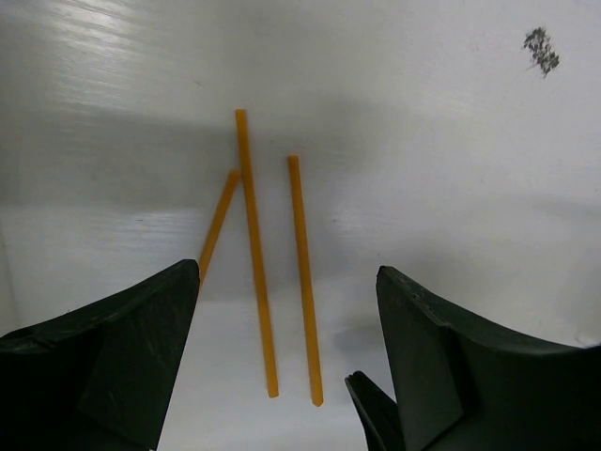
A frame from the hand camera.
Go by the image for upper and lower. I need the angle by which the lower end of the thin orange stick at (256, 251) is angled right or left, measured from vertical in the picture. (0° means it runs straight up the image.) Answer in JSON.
{"direction": "right", "degrees": 7}
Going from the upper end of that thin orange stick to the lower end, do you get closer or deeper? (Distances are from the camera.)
Deeper.
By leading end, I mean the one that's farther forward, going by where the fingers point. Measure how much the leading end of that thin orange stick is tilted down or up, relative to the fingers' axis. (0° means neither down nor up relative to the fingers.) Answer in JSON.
{"direction": "up", "degrees": 69}
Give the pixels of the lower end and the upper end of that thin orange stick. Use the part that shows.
(275, 397) and (239, 109)
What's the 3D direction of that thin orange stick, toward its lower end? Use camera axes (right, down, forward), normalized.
(0.04, 0.87, 0.49)
